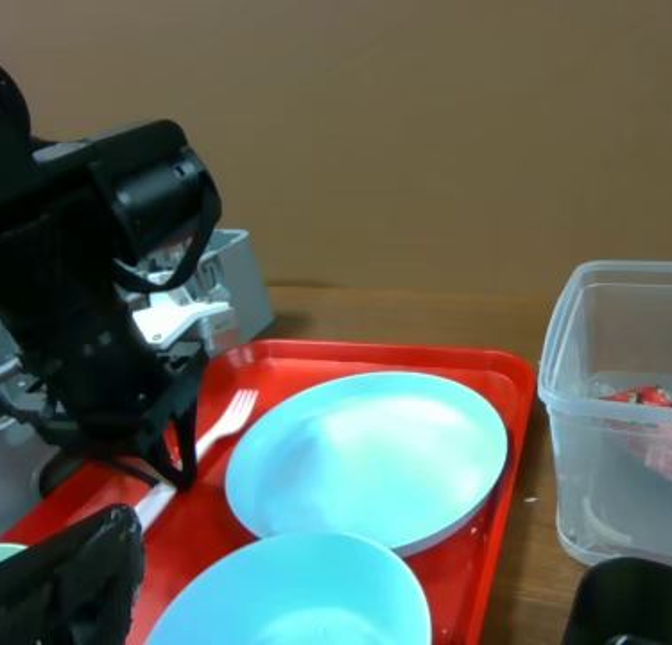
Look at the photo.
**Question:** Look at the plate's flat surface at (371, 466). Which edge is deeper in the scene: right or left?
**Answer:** The left edge

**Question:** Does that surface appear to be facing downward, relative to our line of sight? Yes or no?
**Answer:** No

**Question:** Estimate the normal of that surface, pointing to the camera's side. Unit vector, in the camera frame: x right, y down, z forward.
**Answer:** x=-0.18, y=-0.89, z=-0.42

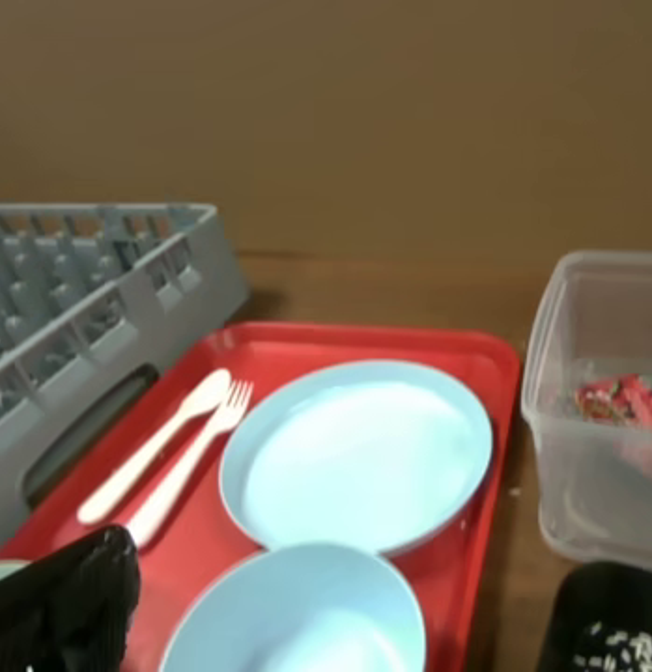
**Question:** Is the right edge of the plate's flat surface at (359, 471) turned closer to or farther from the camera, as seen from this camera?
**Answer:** Closer to the camera

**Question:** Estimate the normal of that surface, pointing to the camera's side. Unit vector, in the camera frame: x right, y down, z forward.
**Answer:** x=-0.19, y=-0.82, z=-0.54

